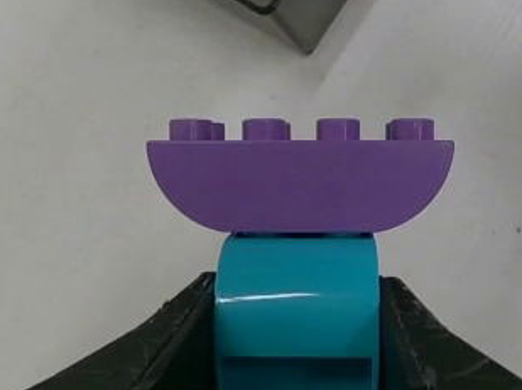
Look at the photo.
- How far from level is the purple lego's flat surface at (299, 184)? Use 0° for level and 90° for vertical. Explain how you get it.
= Normal (right, down, forward): x=-0.11, y=0.16, z=-0.98
Up: x=-0.38, y=-0.18, z=-0.91
Result: 26 deg.
